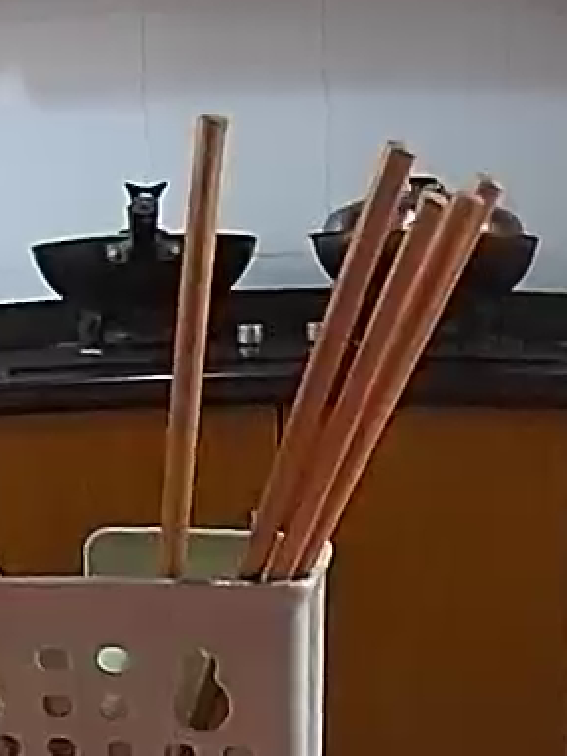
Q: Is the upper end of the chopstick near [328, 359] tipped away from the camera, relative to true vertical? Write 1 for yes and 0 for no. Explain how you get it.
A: Ends: upper [406, 145]; lower [252, 575]
Axis, lower to upper (right, down, forward): x=0.28, y=-0.84, z=-0.46
Up: x=-0.01, y=-1.00, z=-0.06
Result: 0
